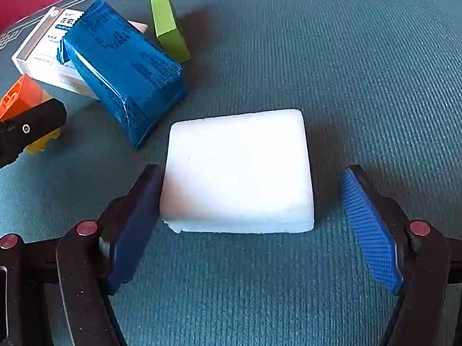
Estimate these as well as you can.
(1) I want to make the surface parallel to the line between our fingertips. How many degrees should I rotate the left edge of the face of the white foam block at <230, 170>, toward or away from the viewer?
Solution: turn it toward the viewer by 11°
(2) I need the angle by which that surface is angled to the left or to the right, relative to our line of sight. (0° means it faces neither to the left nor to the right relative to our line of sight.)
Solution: to the left by 15°
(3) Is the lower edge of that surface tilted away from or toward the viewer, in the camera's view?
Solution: toward the viewer
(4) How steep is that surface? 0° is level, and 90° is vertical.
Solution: 6°
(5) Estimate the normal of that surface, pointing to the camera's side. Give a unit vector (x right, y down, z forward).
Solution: [-0.25, -0.33, -0.91]
